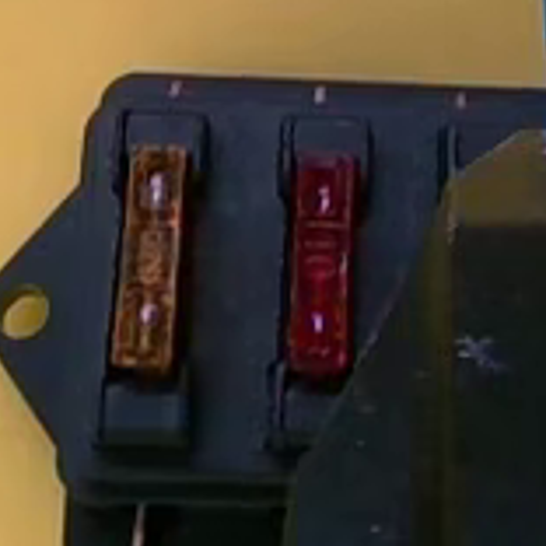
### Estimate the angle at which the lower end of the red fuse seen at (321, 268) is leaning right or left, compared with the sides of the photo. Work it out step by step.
Ends: lower (316, 382); upper (325, 156)
Result: Left by 2°.

